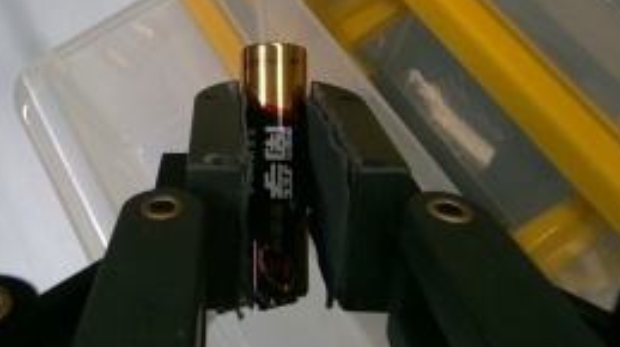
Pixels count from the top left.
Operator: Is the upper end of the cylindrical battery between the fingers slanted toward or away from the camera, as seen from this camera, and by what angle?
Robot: 10° away
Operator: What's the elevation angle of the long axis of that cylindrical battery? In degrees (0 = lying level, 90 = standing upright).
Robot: 6°
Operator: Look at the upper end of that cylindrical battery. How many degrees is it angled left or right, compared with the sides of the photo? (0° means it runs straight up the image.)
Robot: 3° left
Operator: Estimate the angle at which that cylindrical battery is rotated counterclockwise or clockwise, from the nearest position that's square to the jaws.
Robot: 1° counterclockwise
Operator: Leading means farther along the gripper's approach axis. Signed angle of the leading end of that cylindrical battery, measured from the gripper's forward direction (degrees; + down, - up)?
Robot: -53
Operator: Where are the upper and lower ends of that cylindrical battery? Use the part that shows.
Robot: x=273, y=43 and x=285, y=307
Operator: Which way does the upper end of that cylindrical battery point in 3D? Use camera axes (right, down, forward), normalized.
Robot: x=-0.05, y=-0.99, z=0.15
